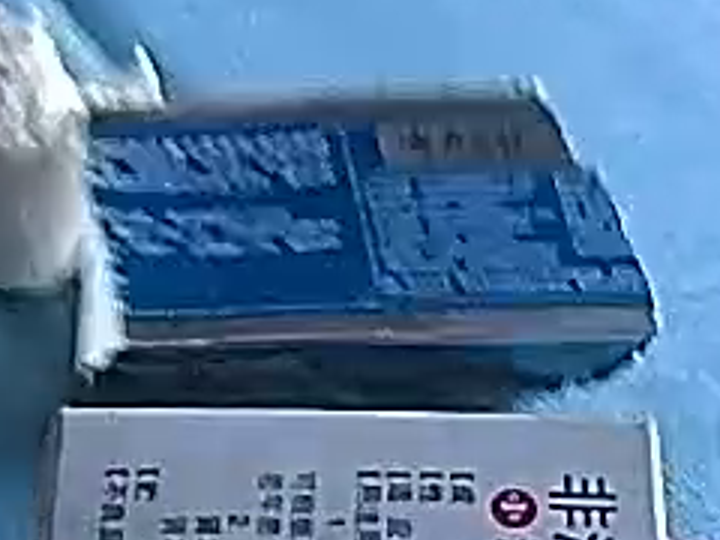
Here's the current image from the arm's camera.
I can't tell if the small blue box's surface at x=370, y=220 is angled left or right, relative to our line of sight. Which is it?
Right

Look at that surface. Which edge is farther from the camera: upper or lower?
The upper edge

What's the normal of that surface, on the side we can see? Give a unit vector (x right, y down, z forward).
[0.15, -0.62, -0.77]

